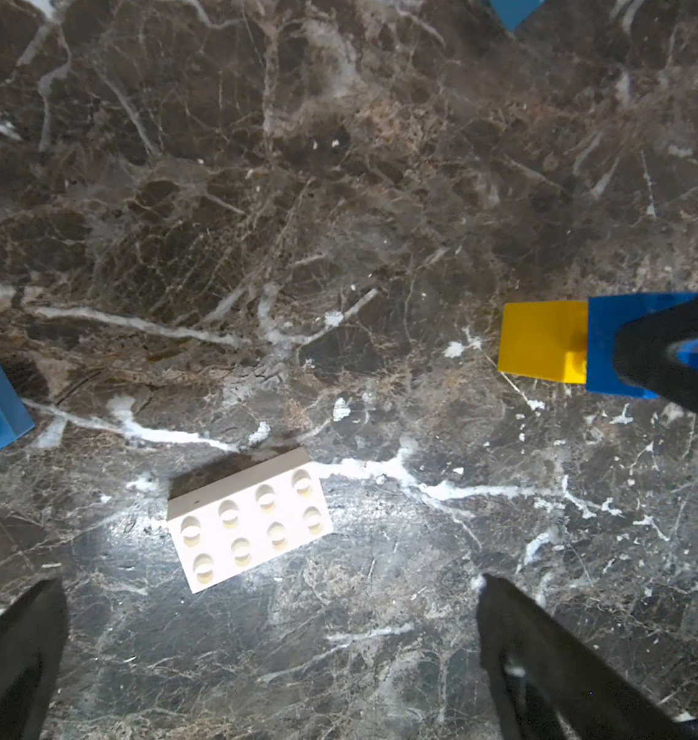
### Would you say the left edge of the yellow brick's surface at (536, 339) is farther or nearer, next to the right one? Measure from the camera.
farther

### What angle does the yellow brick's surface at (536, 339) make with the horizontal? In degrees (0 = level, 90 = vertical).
89°

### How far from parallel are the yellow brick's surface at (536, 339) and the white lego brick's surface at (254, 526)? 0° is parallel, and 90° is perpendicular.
88°

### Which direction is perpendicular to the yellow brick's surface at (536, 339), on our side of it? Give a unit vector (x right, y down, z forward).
(-0.93, -0.02, -0.36)

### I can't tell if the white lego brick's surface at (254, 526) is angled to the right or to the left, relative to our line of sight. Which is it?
right

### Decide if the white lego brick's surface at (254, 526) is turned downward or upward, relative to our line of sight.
down

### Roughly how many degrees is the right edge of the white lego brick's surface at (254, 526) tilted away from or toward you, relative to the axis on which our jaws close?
12° away

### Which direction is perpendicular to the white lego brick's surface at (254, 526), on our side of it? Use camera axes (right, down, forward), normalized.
(0.38, 0.09, -0.92)

